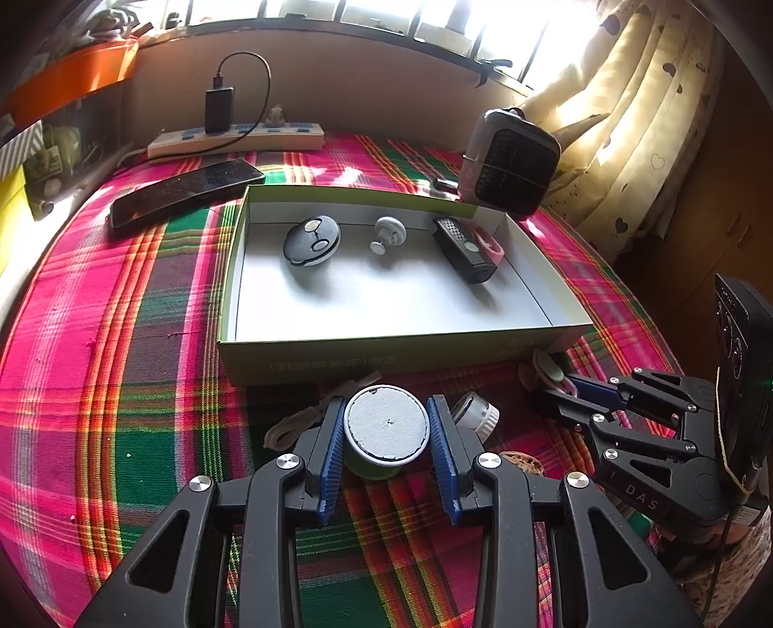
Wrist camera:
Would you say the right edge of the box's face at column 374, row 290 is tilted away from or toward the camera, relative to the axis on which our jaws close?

away from the camera

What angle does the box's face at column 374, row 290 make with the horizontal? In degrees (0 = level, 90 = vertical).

1 degree

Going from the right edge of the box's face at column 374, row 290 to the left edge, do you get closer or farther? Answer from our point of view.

closer

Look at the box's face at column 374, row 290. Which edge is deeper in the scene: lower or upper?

the upper edge

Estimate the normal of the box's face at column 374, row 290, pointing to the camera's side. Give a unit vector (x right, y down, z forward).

[0.26, -0.64, -0.72]

